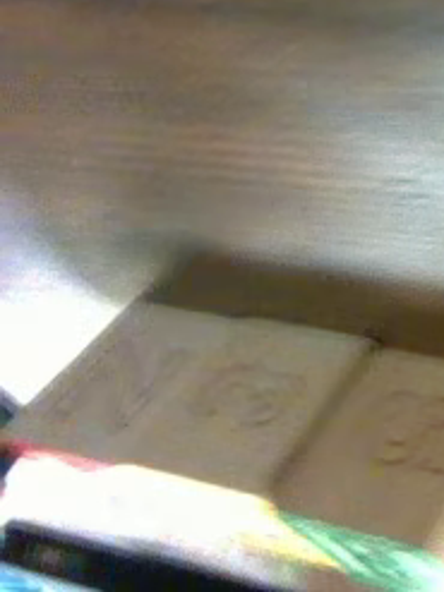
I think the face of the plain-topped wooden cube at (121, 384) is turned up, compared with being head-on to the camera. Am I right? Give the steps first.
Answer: Normal (right, down, forward): [-0.59, -0.56, -0.58]
Result: Yes.
